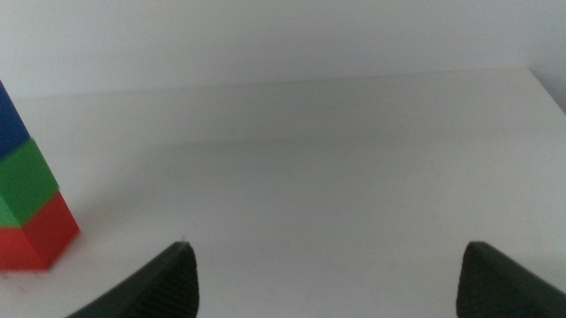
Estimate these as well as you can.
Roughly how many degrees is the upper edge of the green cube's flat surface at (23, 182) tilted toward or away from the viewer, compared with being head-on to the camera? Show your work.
Normal (right, down, forward): (0.97, 0.01, -0.25)
Result: toward by 2 degrees

